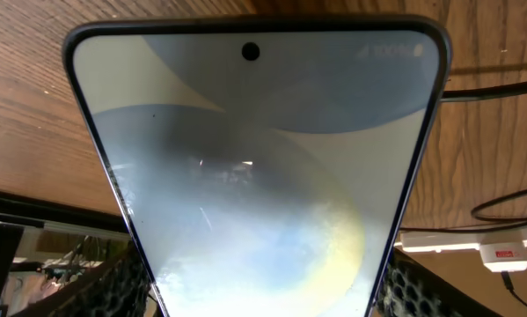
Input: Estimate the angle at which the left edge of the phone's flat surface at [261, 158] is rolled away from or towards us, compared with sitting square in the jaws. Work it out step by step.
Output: Normal (right, down, forward): x=-0.04, y=0.53, z=-0.84
Line between the fingertips: x=1.00, y=0.01, z=-0.02
Result: Away by 1 deg
